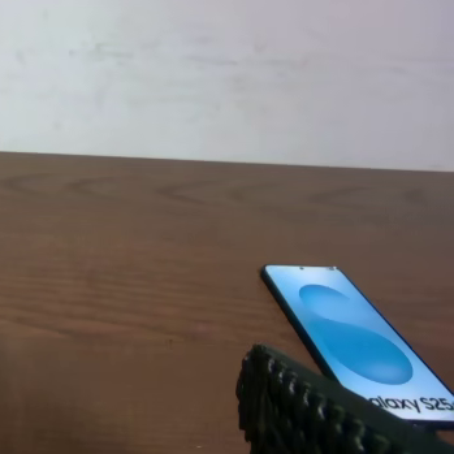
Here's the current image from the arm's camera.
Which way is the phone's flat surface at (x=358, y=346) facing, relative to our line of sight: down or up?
Up.

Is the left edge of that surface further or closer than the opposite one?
Closer.

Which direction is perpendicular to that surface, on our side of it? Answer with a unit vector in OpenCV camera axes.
[0.24, -0.84, -0.49]

